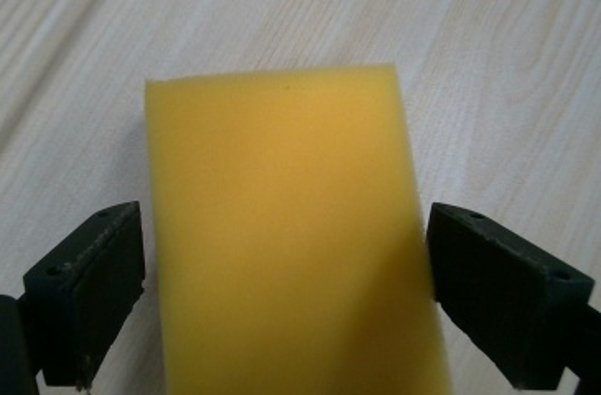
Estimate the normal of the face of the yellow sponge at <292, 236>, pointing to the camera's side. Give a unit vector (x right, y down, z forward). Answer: [0.22, -0.11, -0.97]
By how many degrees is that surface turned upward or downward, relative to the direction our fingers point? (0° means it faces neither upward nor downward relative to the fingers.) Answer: up by 24°
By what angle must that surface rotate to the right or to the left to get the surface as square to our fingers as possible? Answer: turn it left by 5°
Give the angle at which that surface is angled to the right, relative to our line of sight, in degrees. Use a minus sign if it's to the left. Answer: 11
